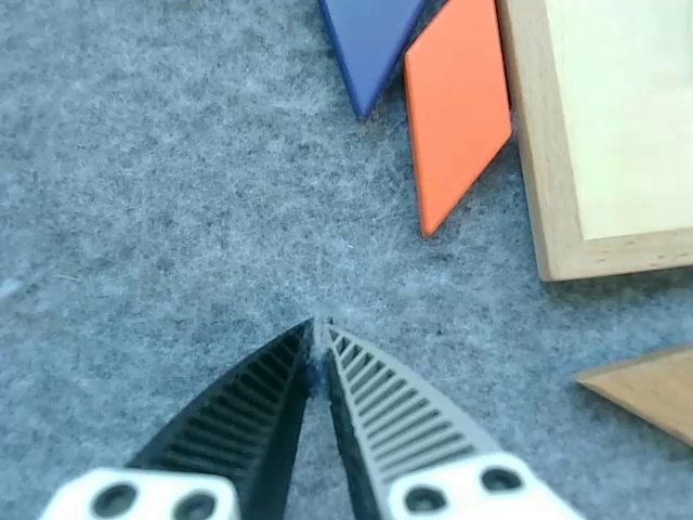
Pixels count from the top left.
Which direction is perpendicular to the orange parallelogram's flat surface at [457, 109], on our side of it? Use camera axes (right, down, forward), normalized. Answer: [0.02, -0.06, -1.00]
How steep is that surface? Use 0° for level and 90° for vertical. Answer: 5 degrees.
